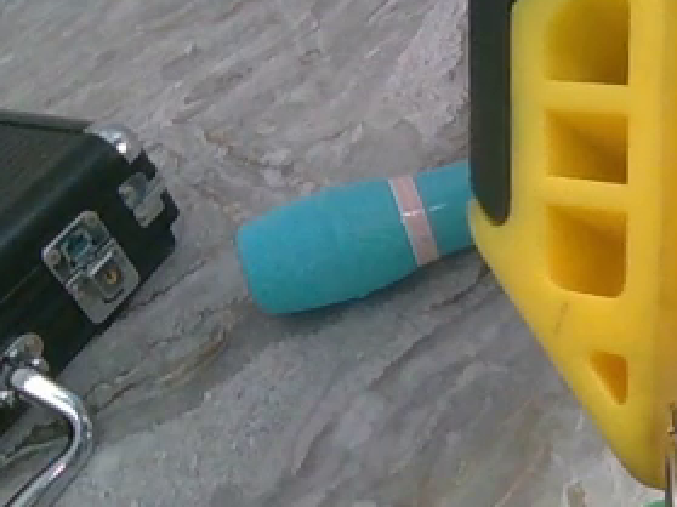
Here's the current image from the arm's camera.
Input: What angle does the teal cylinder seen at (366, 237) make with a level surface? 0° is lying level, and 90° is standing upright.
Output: 3 deg.
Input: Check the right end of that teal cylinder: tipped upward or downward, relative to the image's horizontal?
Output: Upward.
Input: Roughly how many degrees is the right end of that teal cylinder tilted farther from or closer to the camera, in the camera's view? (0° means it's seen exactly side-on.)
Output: 0 deg.
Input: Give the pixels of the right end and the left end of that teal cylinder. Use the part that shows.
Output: (480, 197) and (245, 280)
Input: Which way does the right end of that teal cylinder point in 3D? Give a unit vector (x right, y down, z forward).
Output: [0.94, -0.34, -0.03]
